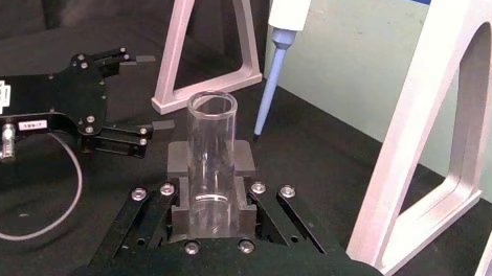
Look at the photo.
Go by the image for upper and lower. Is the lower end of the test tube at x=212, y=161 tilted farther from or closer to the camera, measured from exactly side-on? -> farther from the camera
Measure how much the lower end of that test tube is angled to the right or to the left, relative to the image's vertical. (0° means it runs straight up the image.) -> to the right by 3 degrees
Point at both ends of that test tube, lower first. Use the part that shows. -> x=216, y=237 and x=208, y=92
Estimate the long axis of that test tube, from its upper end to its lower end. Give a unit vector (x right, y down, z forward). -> x=0.02, y=0.94, z=0.35
